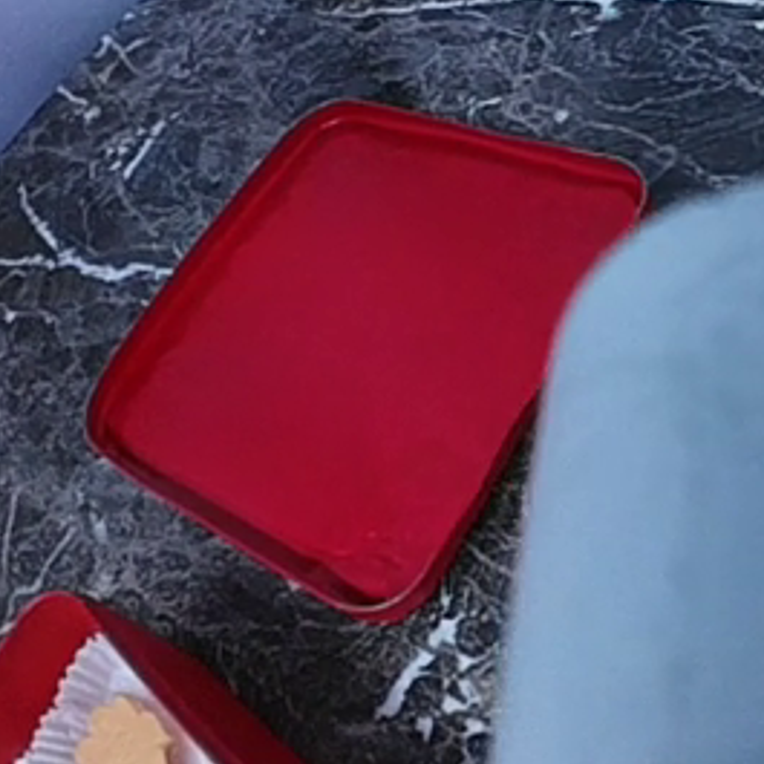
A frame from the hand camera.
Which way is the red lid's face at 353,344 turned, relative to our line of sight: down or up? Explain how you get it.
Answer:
Normal (right, down, forward): [-0.43, -0.51, -0.74]
Result: Up.
